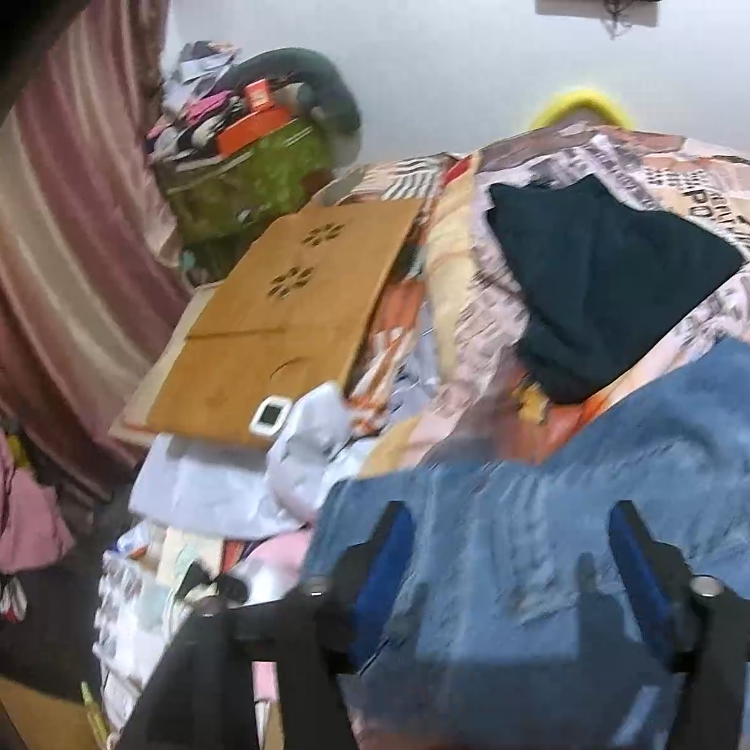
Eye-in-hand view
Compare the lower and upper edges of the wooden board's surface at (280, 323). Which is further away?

Upper

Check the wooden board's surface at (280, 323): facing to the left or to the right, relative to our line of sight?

Left

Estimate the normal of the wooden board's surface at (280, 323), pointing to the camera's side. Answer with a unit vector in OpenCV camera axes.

(-0.27, -0.63, -0.73)

